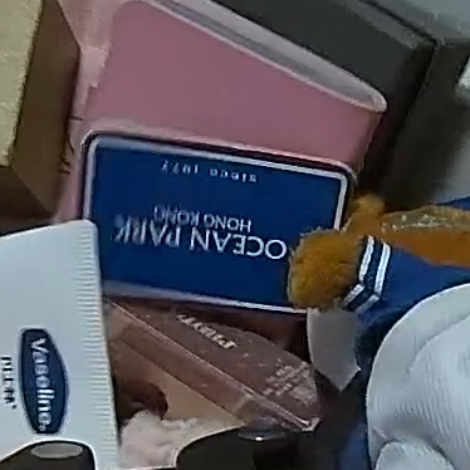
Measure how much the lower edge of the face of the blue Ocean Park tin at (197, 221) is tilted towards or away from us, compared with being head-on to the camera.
away by 8°
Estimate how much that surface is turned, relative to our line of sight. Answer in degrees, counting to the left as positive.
-3
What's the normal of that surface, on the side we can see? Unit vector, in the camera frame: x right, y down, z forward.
[0.08, 0.14, -0.99]
